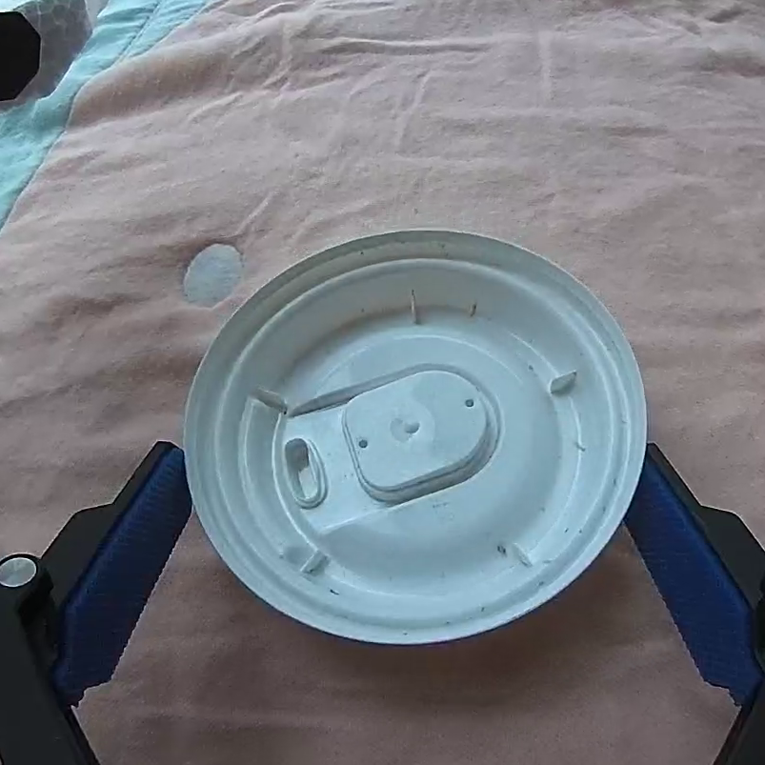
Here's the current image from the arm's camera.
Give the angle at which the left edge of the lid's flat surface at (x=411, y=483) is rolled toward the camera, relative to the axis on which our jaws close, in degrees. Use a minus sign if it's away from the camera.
-6
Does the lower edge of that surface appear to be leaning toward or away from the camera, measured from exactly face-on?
Toward
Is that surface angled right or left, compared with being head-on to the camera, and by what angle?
Left by 5°
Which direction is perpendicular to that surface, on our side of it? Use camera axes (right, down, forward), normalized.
(-0.13, -0.41, -0.90)
